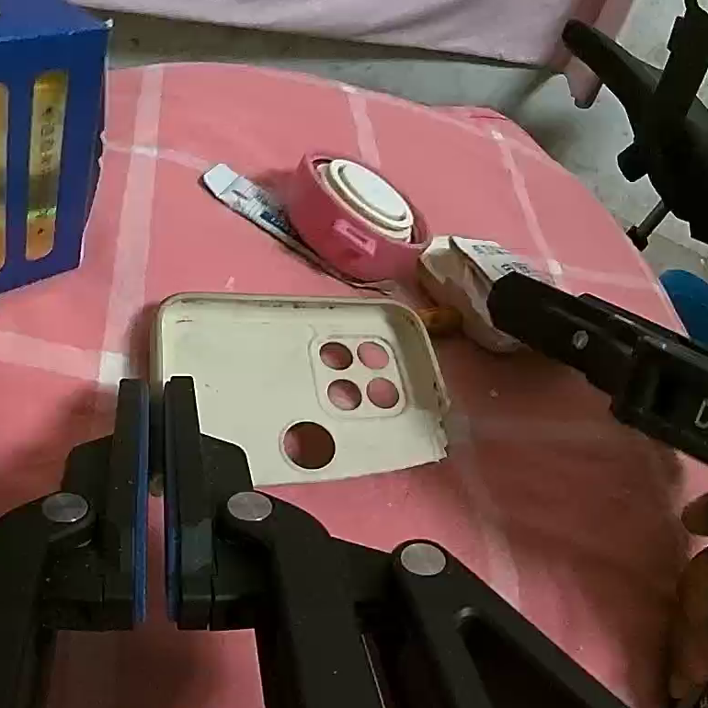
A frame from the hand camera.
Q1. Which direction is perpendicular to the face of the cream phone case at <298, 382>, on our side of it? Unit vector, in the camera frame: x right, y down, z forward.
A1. (0.43, -0.47, -0.77)

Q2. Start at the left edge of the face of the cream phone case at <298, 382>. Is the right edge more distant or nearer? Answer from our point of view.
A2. More distant.

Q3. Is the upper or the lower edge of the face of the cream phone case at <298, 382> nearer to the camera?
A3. Lower.

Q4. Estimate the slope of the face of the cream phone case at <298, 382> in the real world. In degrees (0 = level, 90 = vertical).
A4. 7°.

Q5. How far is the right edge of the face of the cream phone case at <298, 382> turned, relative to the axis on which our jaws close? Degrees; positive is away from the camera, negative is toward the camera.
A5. 7

